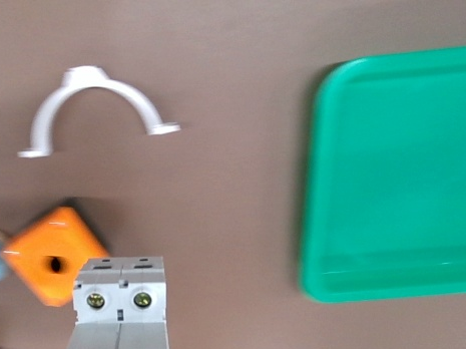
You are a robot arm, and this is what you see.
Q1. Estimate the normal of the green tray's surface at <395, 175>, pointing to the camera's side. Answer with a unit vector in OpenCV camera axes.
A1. x=0.21, y=0.28, z=-0.94

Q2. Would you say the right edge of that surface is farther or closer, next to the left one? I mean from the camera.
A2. farther

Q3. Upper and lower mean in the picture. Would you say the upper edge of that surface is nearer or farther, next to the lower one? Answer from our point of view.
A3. nearer

